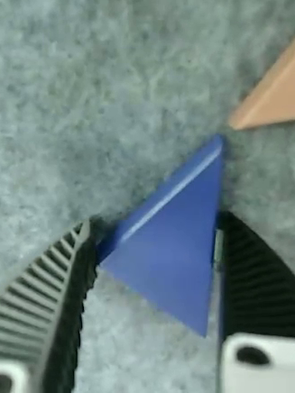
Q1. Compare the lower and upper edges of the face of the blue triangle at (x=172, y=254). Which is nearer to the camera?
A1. Upper.

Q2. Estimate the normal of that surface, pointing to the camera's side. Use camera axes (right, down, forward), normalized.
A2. x=0.04, y=0.50, z=-0.86

